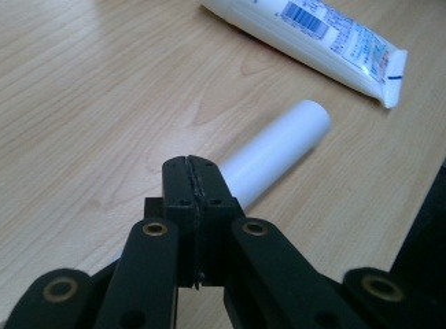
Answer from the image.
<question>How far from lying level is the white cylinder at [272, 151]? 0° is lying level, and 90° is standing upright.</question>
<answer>1 deg</answer>
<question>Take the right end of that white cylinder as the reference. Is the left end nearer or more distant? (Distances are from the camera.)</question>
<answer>Nearer</answer>
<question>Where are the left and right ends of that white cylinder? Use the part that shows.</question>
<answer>[228, 192] and [322, 106]</answer>
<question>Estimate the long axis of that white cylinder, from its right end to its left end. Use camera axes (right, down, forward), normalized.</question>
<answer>[-0.66, 0.57, -0.49]</answer>
